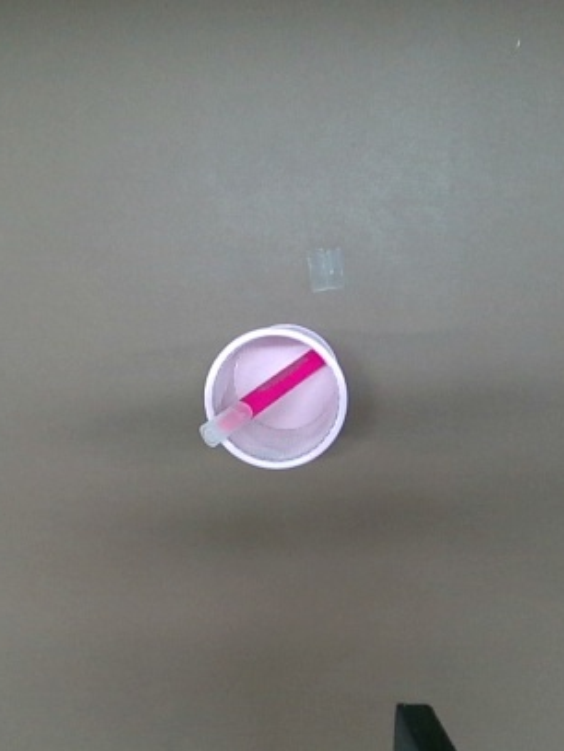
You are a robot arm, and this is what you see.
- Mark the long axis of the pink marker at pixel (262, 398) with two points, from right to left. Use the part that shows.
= (320, 355) and (204, 440)
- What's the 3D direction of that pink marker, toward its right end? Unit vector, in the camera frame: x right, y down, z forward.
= (0.59, -0.43, 0.68)
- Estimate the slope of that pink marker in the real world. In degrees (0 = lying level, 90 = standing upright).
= 51°.
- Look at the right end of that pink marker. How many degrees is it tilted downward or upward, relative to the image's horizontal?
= Up by 36°.
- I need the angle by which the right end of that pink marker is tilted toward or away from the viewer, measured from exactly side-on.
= Away by 41°.
